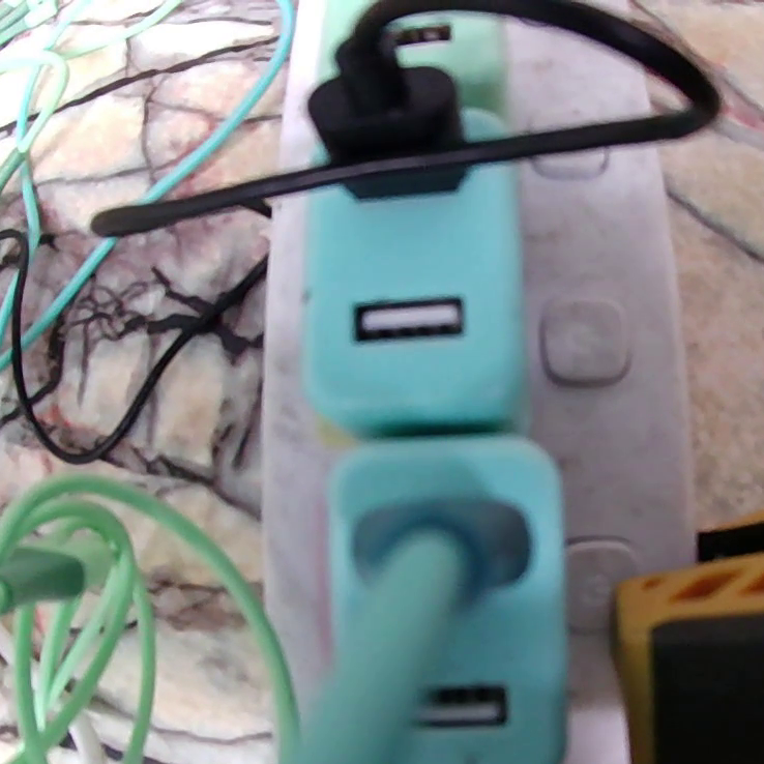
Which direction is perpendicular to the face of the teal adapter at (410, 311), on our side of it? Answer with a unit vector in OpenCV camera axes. x=-0.20, y=-0.19, z=-0.96
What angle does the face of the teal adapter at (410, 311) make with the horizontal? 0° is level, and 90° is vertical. 3°
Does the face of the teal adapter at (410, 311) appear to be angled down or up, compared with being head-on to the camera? up
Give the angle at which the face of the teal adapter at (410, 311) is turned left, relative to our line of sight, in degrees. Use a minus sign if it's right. 9
